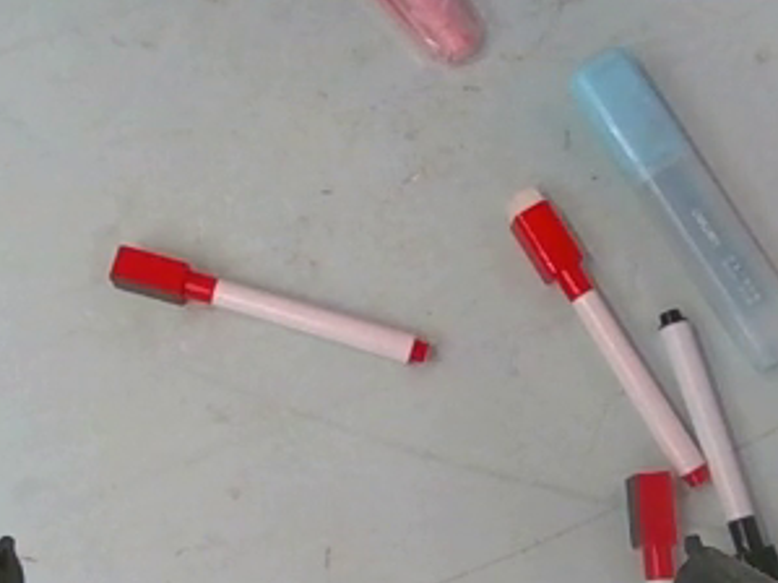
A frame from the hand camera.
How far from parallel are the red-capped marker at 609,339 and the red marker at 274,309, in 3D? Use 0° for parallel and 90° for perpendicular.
43°

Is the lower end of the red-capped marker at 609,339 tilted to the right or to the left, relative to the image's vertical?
To the right

